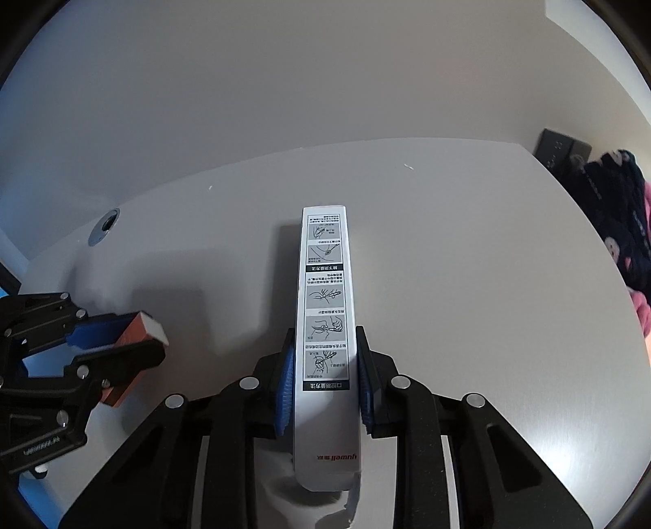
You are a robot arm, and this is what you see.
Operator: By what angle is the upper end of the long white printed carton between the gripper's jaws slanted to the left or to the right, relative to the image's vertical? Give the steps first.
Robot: Ends: upper (322, 205); lower (327, 491)
Result: Left by 1 degree
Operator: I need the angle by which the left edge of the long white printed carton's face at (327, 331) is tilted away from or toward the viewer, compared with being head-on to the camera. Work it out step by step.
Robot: Normal (right, down, forward): x=-0.07, y=-0.56, z=-0.83
Result: Away by 4 degrees
